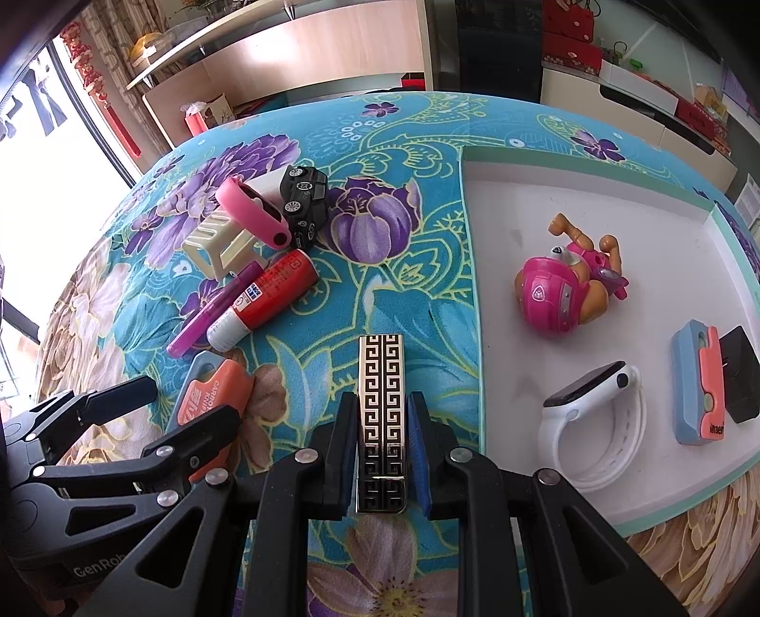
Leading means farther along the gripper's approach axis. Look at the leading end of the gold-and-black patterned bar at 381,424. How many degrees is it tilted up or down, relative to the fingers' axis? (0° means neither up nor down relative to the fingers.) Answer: up by 48°
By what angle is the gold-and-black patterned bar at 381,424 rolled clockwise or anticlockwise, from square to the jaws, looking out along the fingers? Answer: 0°
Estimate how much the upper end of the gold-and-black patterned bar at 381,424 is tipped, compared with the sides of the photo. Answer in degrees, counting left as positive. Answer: 0
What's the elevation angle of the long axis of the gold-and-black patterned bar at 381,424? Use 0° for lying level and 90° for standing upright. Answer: 1°
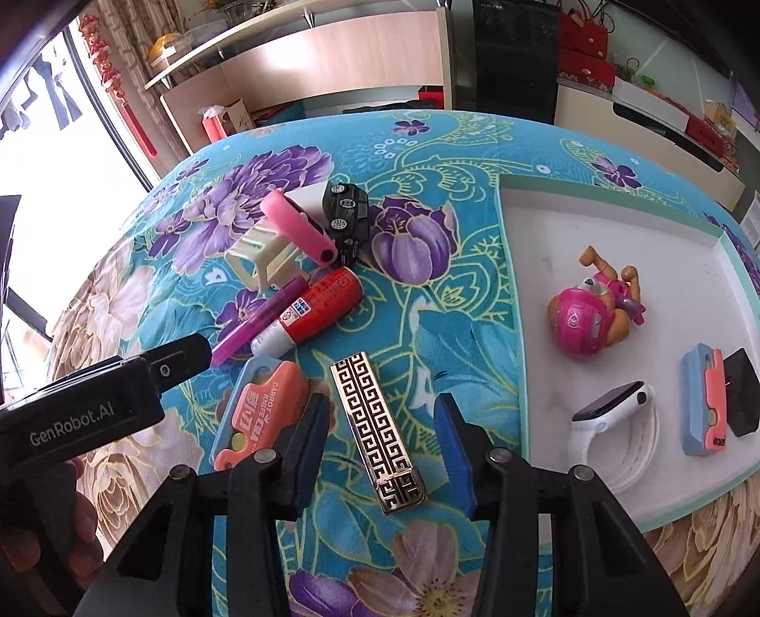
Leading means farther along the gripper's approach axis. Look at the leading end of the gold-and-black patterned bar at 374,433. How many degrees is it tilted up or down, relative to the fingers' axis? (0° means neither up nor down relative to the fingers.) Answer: up by 40°
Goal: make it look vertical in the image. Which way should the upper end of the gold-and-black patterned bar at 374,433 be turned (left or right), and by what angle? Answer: turn it right by 23°
